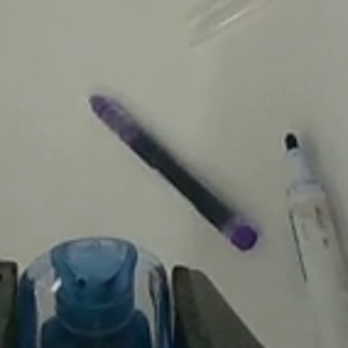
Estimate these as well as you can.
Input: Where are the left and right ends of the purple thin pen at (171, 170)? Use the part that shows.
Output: (91, 96) and (252, 245)
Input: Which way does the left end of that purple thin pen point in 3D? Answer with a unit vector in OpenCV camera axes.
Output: (-0.57, -0.53, 0.62)
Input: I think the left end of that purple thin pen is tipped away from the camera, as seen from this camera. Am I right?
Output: yep
